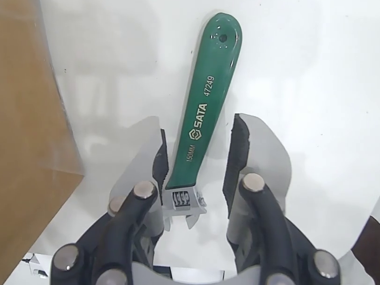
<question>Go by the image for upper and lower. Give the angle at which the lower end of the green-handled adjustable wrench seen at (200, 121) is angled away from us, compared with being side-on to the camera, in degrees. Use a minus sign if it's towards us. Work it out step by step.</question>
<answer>Ends: lower (173, 224); upper (227, 14)
Axis, upper to lower (right, down, forward): [-0.22, 0.88, 0.43]
Result: 25</answer>
